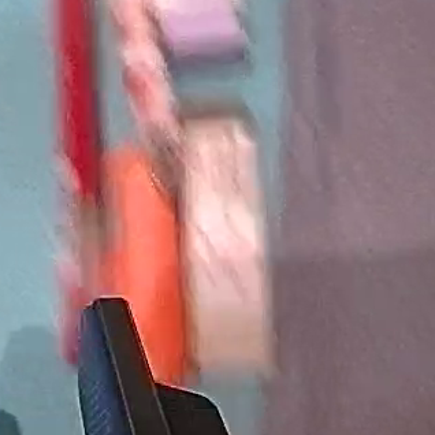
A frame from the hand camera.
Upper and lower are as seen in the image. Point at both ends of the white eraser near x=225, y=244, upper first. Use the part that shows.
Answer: x=216, y=114 and x=230, y=375
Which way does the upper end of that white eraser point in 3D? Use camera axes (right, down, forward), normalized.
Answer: [-0.05, -0.86, 0.51]
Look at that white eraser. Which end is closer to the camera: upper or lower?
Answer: lower
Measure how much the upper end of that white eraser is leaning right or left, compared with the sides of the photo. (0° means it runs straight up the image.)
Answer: left by 3 degrees
